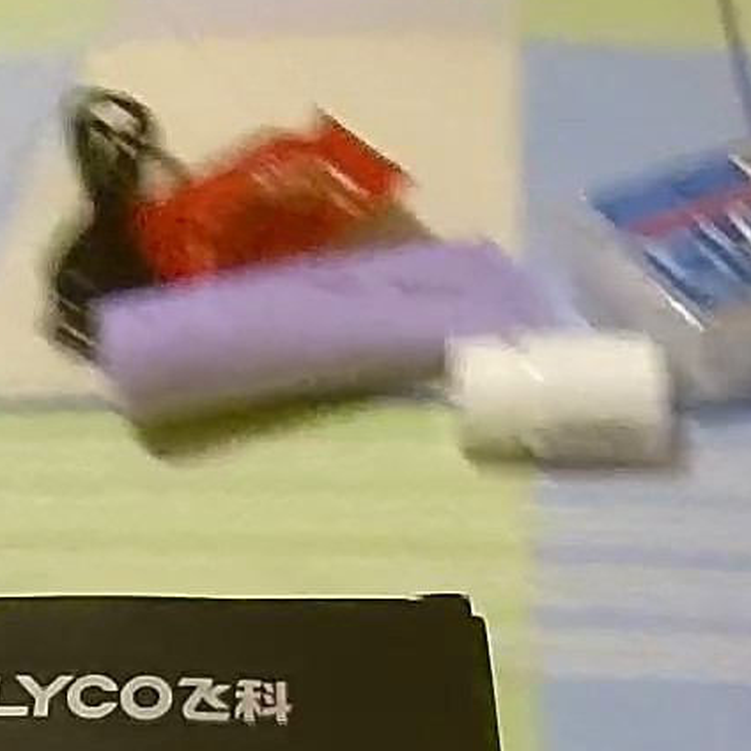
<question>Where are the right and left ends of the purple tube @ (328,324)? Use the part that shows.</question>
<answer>(555,274) and (101,382)</answer>
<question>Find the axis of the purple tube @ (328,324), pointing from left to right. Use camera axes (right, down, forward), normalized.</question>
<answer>(0.90, -0.23, 0.38)</answer>
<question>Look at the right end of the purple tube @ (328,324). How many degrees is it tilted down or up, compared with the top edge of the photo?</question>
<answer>13 degrees up.</answer>
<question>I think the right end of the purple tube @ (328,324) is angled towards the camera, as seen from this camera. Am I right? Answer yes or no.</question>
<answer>No.</answer>
